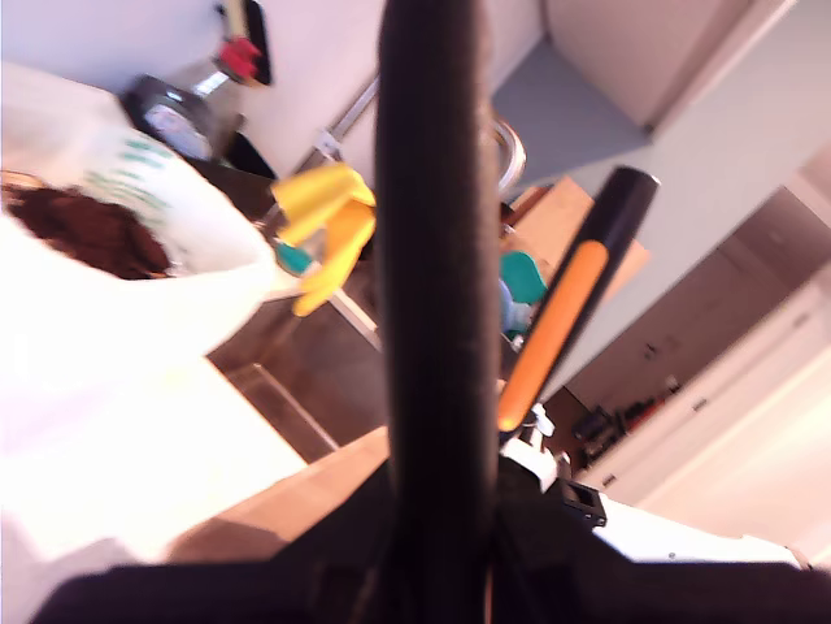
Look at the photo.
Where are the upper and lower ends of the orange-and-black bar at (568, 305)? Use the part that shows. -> (641, 172) and (501, 430)
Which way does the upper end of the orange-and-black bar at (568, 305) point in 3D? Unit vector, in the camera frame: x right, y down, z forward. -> (0.46, -0.89, -0.08)
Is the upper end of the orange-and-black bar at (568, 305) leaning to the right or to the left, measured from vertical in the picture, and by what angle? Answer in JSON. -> {"direction": "right", "degrees": 28}
